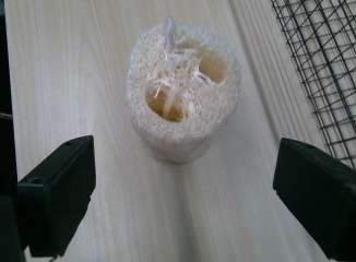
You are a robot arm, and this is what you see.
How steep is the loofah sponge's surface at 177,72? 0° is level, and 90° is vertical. 10 degrees.
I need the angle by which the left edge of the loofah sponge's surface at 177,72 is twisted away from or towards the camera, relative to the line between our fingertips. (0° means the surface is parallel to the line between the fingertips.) 0 degrees.
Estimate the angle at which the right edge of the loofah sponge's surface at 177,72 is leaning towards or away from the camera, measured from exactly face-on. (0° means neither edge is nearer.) 4 degrees away.
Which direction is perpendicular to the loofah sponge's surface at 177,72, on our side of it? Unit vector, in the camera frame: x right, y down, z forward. (0.07, -0.05, -1.00)
